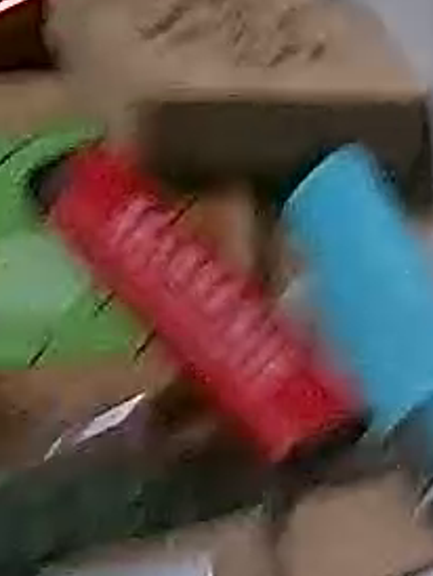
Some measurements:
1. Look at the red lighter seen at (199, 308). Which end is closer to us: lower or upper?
lower
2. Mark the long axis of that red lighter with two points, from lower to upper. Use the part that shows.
(333, 456) and (61, 163)
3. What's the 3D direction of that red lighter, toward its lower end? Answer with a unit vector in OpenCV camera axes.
[0.58, 0.59, -0.56]
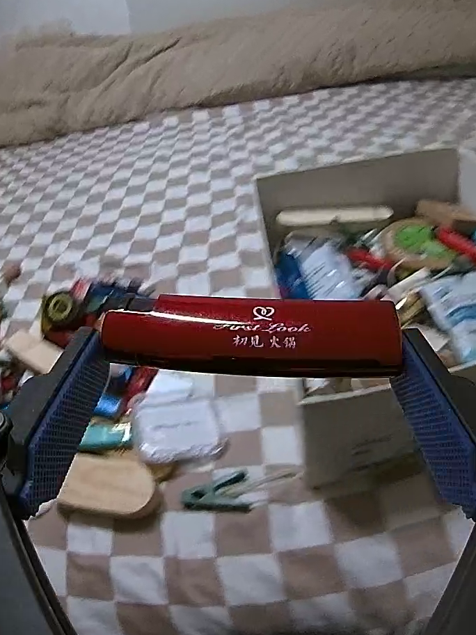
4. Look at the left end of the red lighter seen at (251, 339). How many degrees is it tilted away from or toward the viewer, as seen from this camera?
2 degrees away
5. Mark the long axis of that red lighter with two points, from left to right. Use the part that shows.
(100, 328) and (401, 340)
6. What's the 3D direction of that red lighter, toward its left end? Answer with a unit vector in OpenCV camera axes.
[-1.00, -0.04, 0.07]
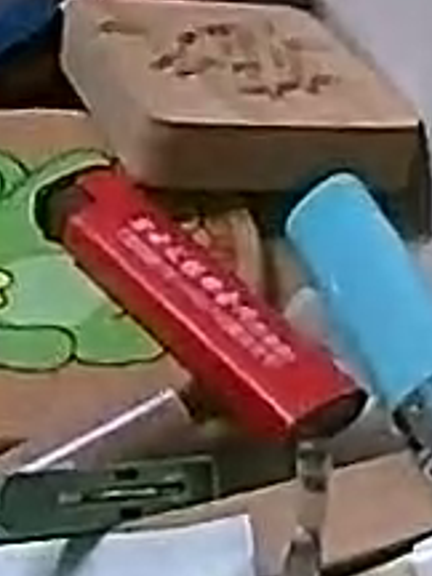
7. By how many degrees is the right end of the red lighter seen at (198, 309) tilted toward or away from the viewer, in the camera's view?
35 degrees toward
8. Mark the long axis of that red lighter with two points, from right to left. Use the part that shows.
(335, 438) and (60, 180)
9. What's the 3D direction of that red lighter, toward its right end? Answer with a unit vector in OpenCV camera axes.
[0.61, 0.55, -0.56]
